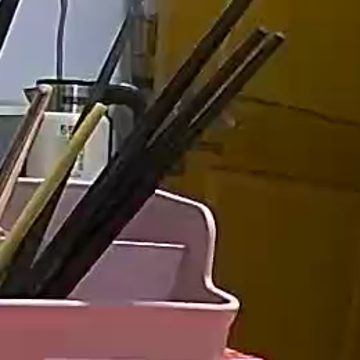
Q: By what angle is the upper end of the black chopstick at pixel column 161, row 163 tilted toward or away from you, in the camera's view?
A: away from me by 1 deg
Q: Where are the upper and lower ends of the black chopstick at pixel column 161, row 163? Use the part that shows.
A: column 276, row 30 and column 47, row 300
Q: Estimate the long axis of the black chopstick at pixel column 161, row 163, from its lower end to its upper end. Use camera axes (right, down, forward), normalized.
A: [0.64, -0.77, 0.01]
